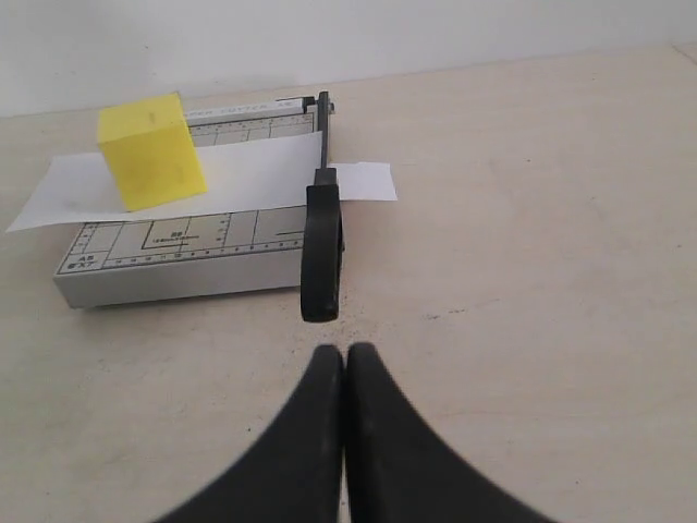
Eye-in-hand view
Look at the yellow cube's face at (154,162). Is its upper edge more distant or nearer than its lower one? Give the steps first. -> Normal (right, down, forward): (0.35, 0.59, -0.72)
Result: nearer
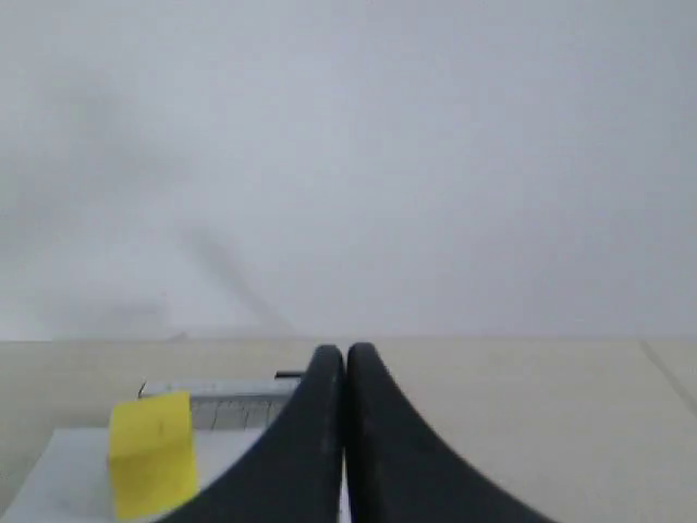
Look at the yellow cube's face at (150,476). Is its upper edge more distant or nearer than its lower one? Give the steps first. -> Normal (right, down, forward): (0.36, 0.39, -0.85)
Result: nearer
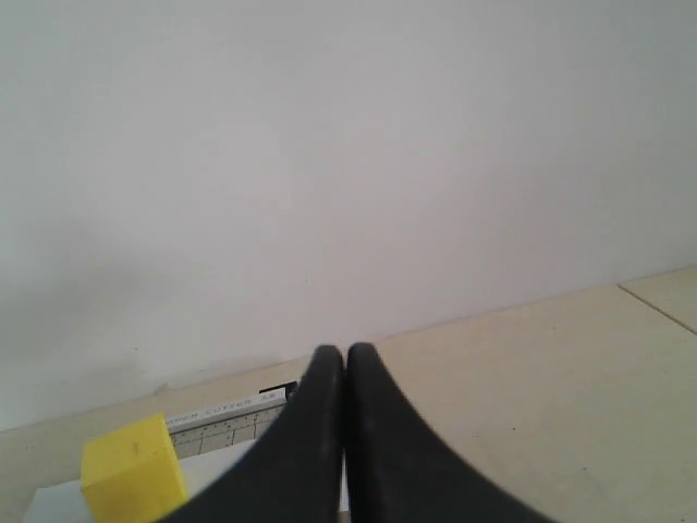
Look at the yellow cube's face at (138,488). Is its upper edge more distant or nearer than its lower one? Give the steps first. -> Normal (right, down, forward): (0.42, 0.23, -0.88)
Result: nearer
